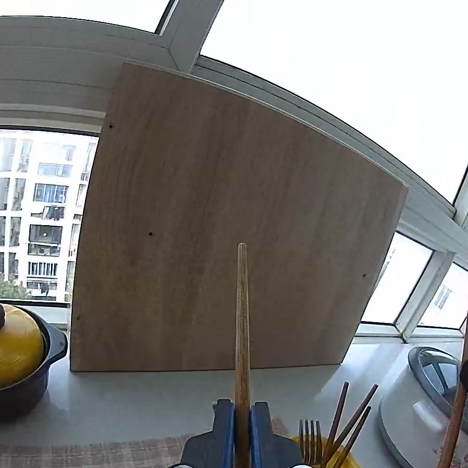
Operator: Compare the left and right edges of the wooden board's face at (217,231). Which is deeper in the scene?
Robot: Right
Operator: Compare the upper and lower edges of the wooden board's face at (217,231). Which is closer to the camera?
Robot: Upper
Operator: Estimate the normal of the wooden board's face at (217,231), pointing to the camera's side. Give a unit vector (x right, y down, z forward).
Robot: x=0.43, y=0.23, z=-0.87
